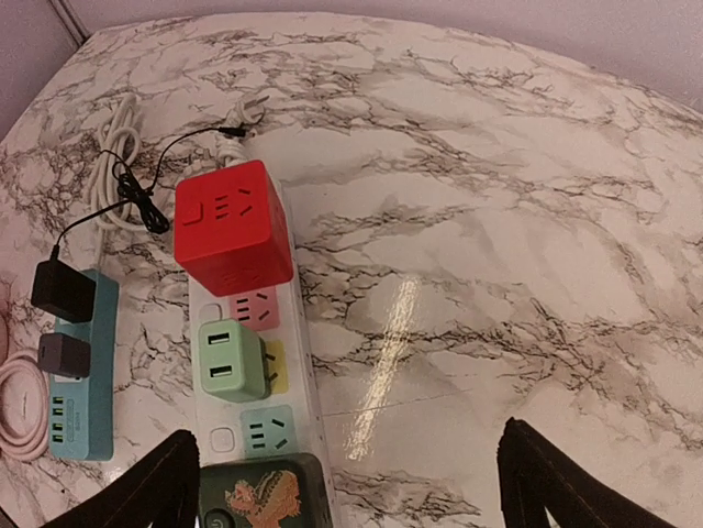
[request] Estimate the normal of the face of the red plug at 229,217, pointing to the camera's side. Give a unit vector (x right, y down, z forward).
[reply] x=-0.06, y=-0.41, z=-0.91
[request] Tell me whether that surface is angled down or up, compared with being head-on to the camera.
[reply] Up
